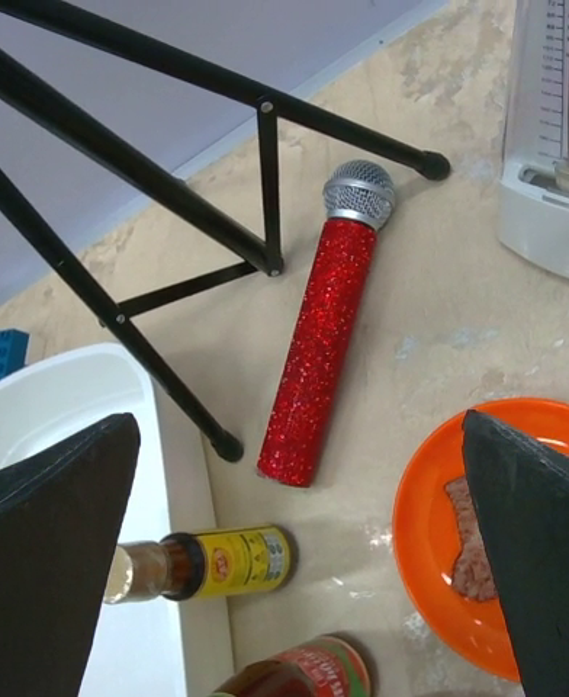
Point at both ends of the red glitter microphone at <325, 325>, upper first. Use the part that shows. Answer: <372, 162> and <280, 482>
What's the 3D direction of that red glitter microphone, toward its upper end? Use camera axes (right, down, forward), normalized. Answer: x=0.28, y=-0.96, z=0.08
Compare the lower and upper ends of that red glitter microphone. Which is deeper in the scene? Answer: the upper end
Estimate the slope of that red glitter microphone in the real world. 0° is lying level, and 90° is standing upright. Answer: 2 degrees
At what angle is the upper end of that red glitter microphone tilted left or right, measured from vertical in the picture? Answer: right by 16 degrees
